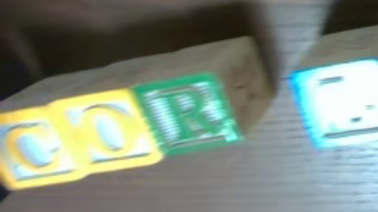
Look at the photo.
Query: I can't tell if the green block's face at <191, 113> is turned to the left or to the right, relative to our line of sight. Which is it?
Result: Left.
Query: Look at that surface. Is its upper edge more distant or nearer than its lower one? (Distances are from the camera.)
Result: Nearer.
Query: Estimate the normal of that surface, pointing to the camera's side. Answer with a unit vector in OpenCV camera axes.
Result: [-0.45, 0.47, -0.76]
